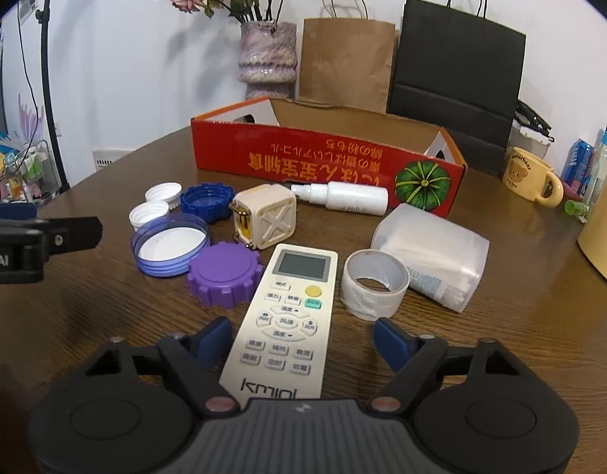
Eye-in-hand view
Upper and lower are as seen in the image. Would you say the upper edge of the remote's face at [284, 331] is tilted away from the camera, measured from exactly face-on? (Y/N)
Y

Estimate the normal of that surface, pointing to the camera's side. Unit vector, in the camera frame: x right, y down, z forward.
[0.07, -0.86, -0.51]

